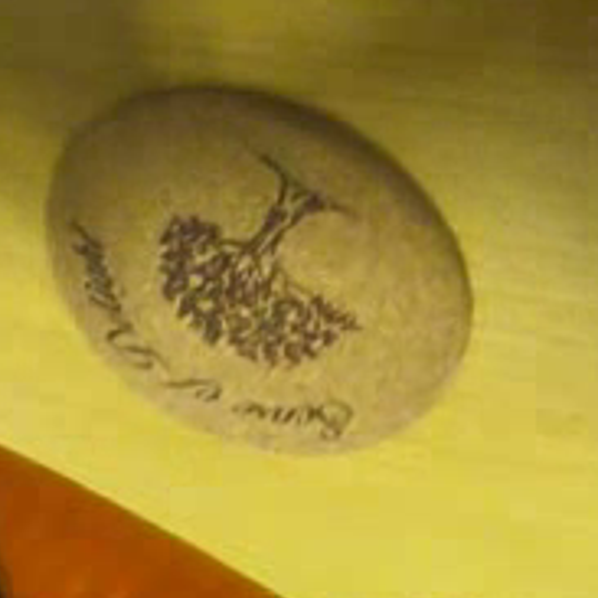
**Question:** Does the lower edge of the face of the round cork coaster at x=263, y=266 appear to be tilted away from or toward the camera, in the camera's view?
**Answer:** Away from the camera

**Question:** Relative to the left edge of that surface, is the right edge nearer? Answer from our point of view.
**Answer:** Yep

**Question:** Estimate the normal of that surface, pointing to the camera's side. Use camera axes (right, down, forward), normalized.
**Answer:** [-0.41, 0.60, -0.69]

